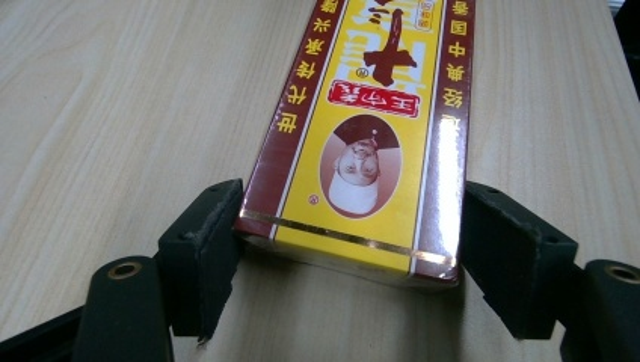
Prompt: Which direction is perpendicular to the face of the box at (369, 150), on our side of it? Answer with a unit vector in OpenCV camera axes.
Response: [-0.01, -0.40, -0.91]

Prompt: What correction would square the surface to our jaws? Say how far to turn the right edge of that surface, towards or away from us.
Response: turn it 1° away from us

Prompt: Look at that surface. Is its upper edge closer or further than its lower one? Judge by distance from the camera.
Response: further

